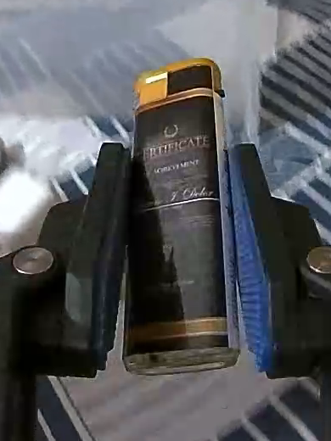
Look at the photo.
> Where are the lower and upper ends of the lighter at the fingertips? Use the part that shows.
<182, 374> and <172, 59>
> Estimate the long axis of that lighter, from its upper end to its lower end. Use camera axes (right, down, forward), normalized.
[0.01, 0.89, -0.46]
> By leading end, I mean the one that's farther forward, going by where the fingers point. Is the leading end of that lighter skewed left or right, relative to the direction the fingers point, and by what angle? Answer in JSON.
{"direction": "left", "degrees": 1}
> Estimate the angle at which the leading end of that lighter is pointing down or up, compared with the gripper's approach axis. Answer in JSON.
{"direction": "up", "degrees": 28}
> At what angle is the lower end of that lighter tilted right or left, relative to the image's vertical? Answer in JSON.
{"direction": "right", "degrees": 2}
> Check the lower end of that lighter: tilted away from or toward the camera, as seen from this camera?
Toward.
